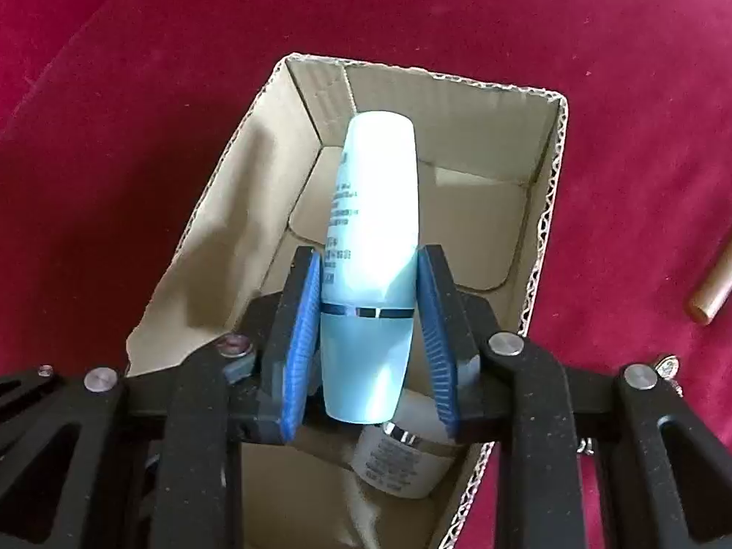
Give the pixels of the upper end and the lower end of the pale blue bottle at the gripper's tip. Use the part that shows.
(385, 111) and (356, 424)
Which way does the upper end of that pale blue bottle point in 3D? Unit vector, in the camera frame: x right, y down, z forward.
(0.09, -1.00, -0.02)
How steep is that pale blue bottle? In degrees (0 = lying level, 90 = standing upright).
18 degrees
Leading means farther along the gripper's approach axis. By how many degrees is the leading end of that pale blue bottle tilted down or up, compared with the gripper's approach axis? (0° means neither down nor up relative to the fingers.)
59 degrees up
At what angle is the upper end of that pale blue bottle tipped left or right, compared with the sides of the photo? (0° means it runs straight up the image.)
5 degrees right
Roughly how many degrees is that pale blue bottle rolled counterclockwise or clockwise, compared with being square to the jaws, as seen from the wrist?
6 degrees clockwise
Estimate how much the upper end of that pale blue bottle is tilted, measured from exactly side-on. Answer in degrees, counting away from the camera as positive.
0
